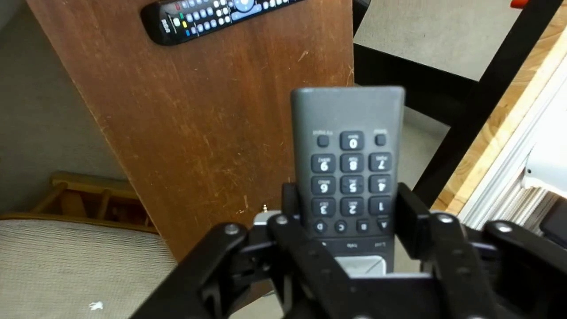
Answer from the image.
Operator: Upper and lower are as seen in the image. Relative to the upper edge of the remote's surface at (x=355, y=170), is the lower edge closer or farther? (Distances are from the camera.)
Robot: Farther.
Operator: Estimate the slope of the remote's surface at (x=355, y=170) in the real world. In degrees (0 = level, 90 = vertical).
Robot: 34 degrees.
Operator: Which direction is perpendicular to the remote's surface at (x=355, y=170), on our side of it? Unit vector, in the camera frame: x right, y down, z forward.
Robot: x=0.00, y=0.21, z=-0.98
